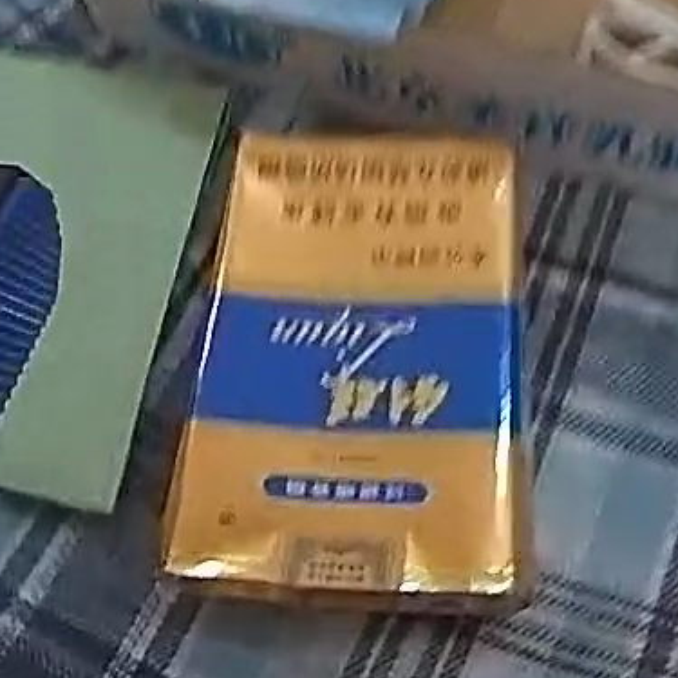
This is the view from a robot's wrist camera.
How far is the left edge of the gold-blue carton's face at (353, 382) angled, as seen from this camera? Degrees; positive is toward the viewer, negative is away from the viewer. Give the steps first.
Normal (right, down, forward): x=-0.12, y=-0.42, z=-0.90
Result: -7
